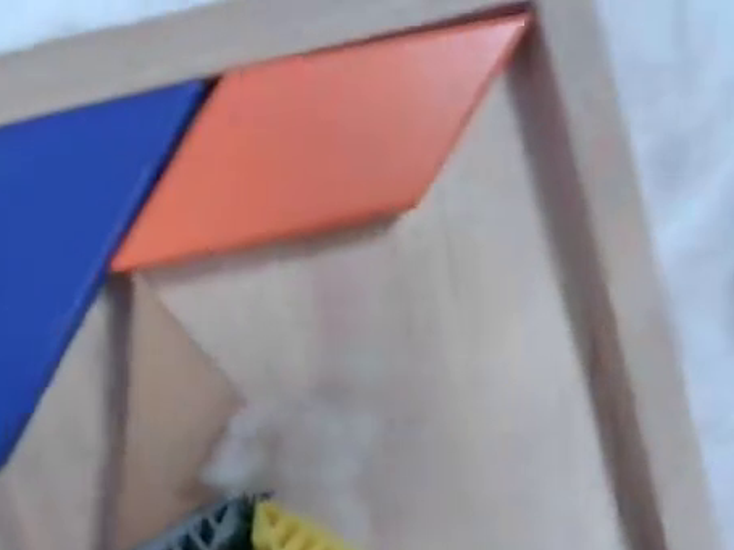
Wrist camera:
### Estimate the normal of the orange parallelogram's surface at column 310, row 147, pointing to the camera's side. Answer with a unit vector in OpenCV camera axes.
x=0.19, y=0.02, z=-0.98

